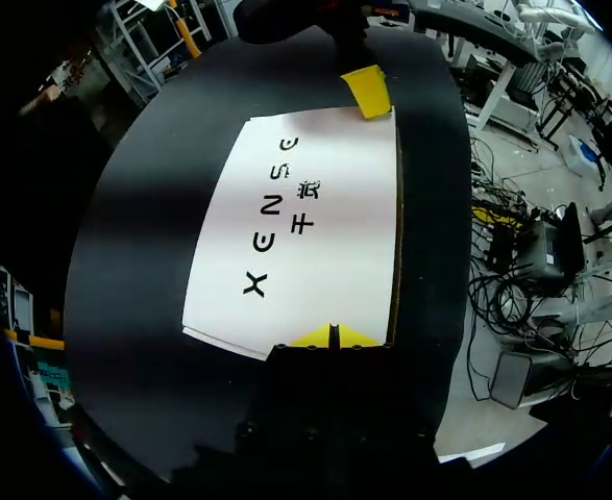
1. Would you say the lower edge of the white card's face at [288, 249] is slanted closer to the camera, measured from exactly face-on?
Yes.
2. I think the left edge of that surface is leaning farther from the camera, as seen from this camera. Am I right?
Yes.
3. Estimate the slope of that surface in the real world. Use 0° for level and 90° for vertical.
8°.
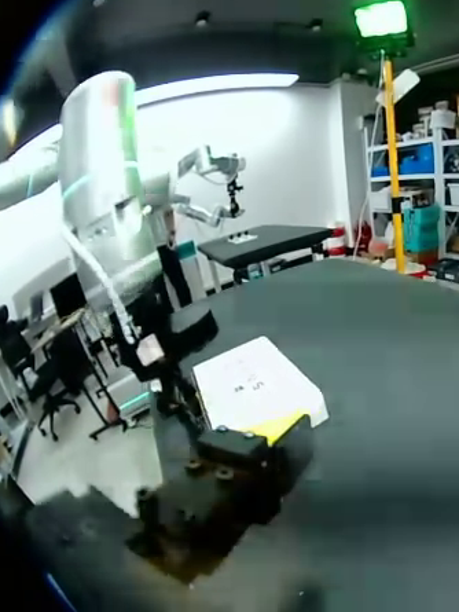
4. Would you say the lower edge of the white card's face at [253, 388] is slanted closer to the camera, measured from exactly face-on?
Yes.
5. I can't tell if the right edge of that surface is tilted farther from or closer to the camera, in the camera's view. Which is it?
Closer.
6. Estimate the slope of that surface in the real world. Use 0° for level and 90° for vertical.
1°.
